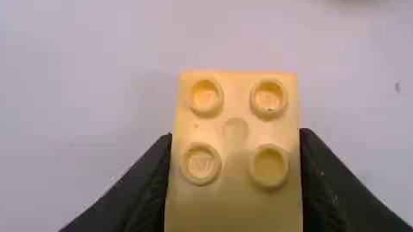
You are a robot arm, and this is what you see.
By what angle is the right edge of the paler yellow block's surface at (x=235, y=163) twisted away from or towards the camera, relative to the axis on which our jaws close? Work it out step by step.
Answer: Normal (right, down, forward): (-0.12, -0.14, -0.98)
Line between the fingertips: (1.00, 0.01, -0.09)
Result: Towards by 2°.
